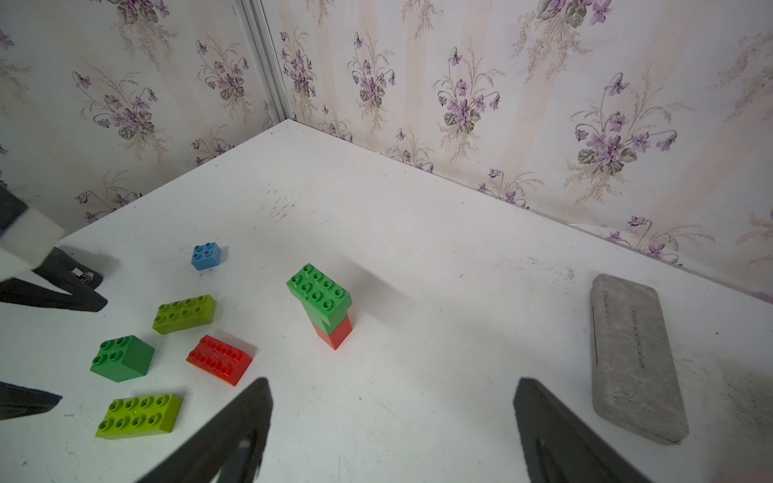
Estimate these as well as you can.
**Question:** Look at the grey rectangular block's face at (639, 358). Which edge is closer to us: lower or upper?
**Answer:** Lower

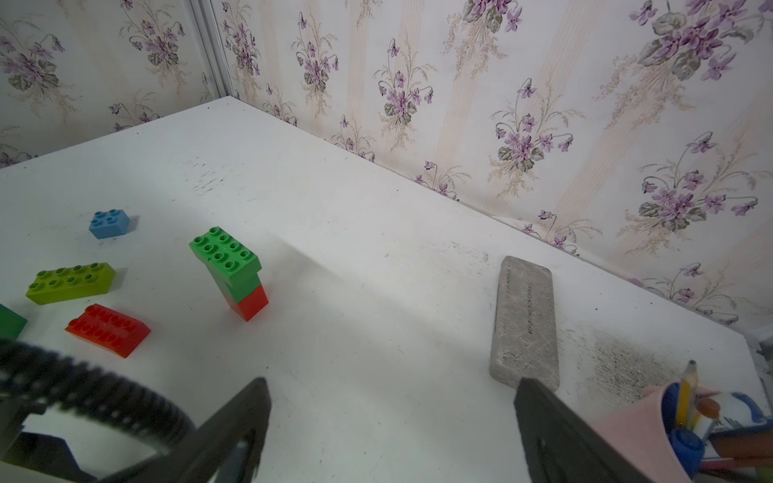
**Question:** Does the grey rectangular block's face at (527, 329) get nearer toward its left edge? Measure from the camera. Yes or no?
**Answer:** Yes

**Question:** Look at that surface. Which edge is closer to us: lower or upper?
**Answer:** Lower

